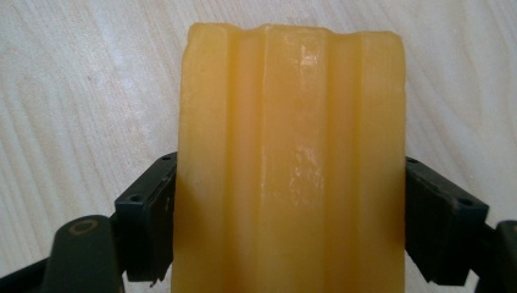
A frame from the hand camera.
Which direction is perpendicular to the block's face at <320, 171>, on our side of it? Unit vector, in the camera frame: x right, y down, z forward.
x=0.08, y=-0.04, z=-1.00

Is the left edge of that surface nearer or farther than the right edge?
Nearer.

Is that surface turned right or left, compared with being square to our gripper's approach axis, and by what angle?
Right by 4°.

